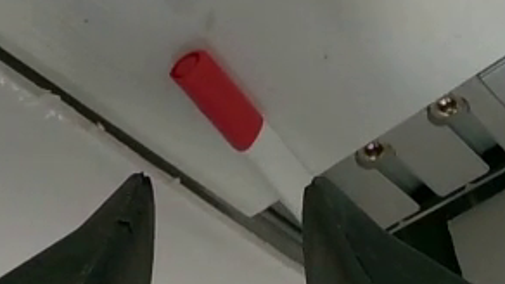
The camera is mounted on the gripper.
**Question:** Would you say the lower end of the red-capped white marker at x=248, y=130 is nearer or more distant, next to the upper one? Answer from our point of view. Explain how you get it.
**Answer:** Ends: lower x=313, y=207; upper x=184, y=54
Axis, upper to lower (right, down, forward): [0.48, 0.56, 0.68]
Result: more distant

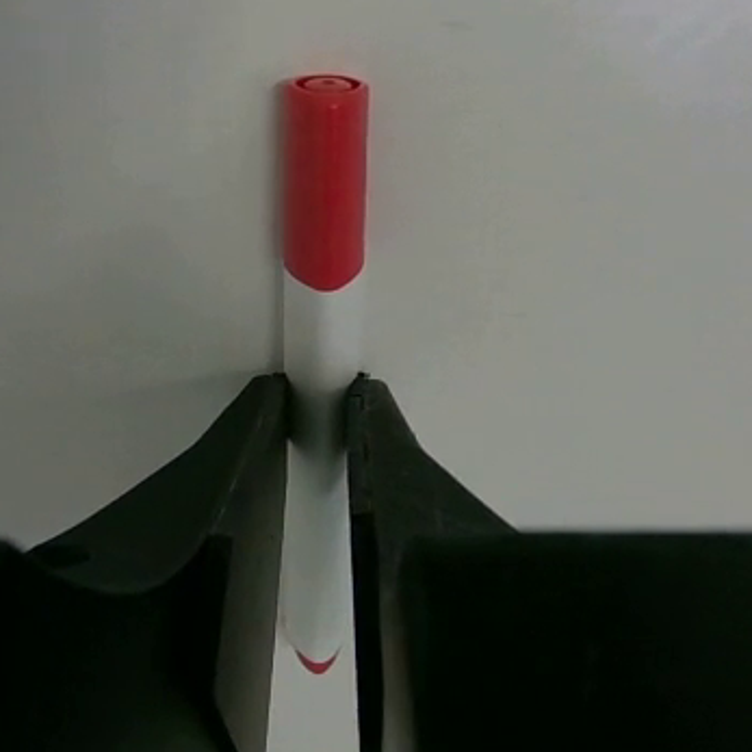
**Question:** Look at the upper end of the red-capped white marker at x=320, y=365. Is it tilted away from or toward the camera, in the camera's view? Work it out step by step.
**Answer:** Ends: upper x=326, y=74; lower x=314, y=672
Axis, lower to upper (right, down, forward): [0.05, -0.83, -0.56]
Result: toward the camera

